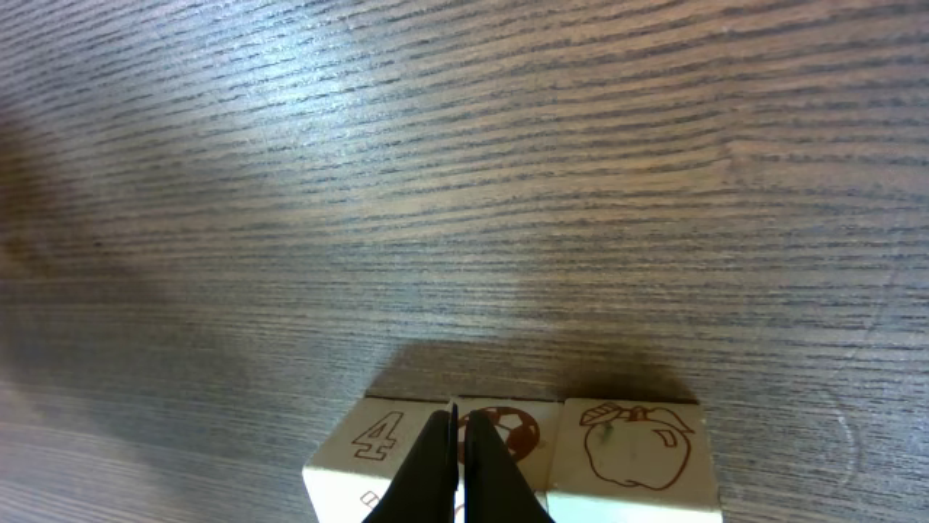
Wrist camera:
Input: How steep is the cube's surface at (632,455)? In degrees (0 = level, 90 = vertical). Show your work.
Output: Normal (right, down, forward): (-0.13, -0.95, -0.28)
Up: (-0.32, 0.35, -0.88)
Result: 87°
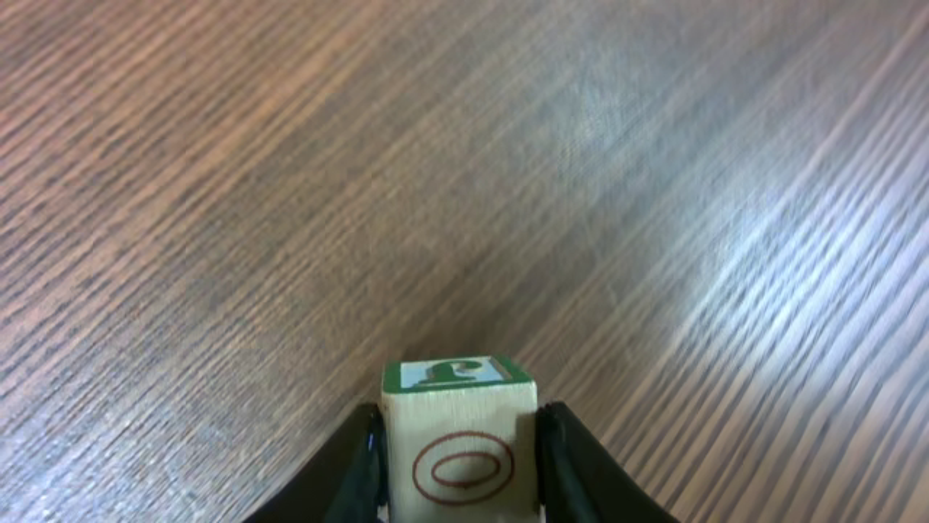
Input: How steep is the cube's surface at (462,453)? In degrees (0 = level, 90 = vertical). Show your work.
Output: Normal (right, down, forward): (0.16, 0.10, -0.98)
Up: (0.21, -0.05, -0.98)
Result: 9°
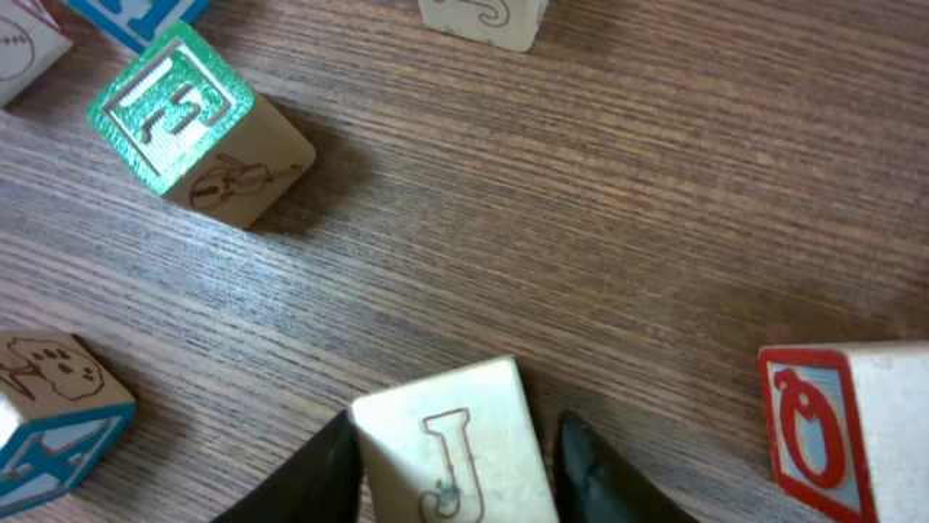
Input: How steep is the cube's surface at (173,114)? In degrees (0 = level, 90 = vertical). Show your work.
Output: Normal (right, down, forward): (-0.10, -0.13, -0.99)
Up: (-0.10, -0.17, -0.98)
Result: 2°
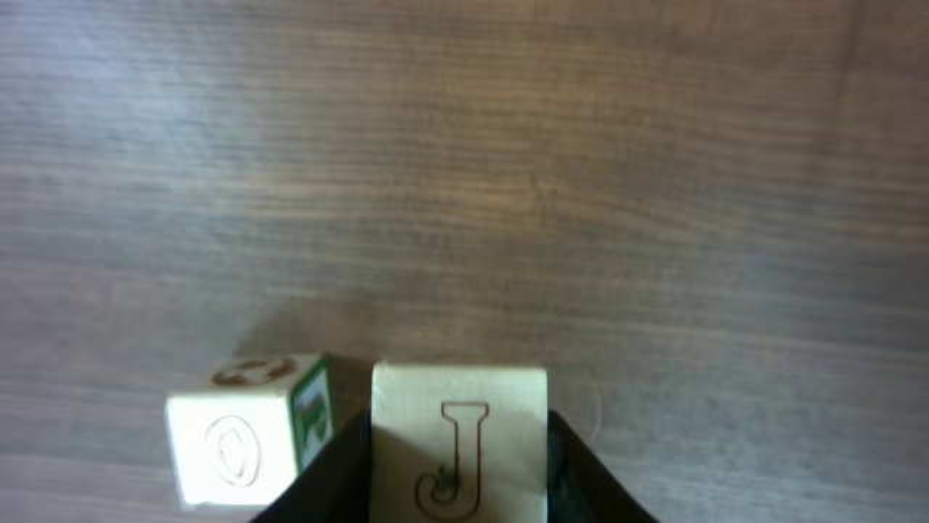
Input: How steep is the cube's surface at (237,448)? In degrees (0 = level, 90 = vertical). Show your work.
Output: Normal (right, down, forward): (-0.04, 0.10, -0.99)
Up: (-0.03, 0.15, -0.99)
Result: 3°
